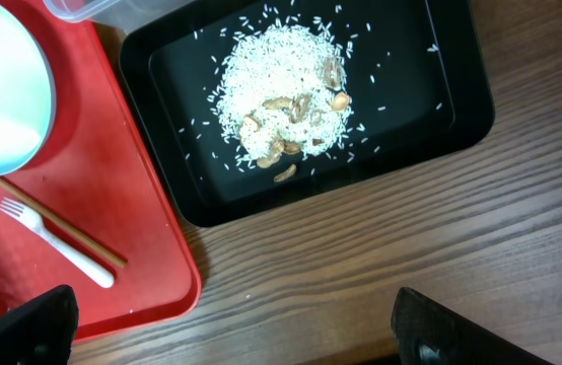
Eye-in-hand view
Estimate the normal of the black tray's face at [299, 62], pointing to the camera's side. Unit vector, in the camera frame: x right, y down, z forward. (-0.04, 0.24, -0.97)
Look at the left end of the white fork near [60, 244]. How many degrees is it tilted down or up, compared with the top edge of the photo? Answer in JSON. {"direction": "up", "degrees": 39}
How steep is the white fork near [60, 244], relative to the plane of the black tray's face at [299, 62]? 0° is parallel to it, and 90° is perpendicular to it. 0 deg
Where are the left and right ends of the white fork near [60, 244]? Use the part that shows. [3, 199] and [111, 285]
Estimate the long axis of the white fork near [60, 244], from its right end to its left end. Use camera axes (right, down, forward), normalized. (-0.78, -0.62, -0.11)
